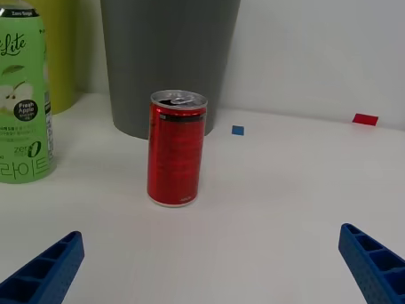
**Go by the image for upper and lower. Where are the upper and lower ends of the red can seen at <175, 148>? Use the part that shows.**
<181, 91> and <170, 206>

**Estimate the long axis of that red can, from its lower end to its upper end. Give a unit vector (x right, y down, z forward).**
(0.11, -0.91, -0.40)

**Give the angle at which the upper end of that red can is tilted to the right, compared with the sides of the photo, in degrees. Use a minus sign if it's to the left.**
5

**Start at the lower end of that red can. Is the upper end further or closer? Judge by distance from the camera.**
Closer.

